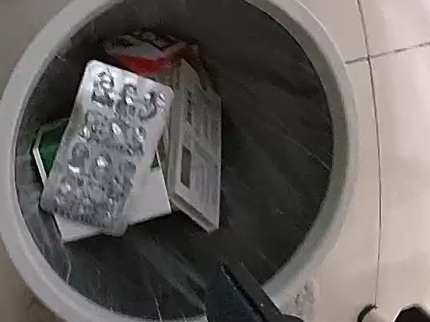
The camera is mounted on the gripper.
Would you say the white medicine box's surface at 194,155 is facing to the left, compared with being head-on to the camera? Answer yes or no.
no
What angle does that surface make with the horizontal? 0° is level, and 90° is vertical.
49 degrees
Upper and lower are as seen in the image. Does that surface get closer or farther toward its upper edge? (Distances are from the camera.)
farther
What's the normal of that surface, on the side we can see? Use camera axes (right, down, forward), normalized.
x=0.87, y=-0.25, z=-0.43
